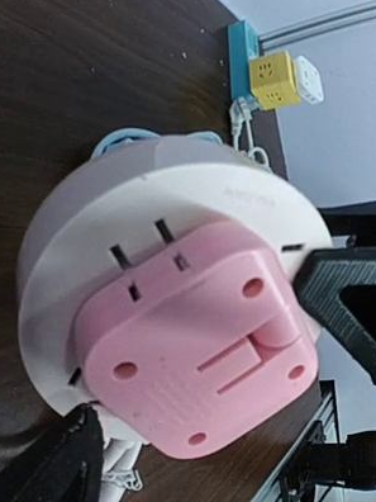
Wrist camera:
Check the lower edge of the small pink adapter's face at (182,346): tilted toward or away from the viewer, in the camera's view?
away
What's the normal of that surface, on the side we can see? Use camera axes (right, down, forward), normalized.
x=0.27, y=0.43, z=-0.86
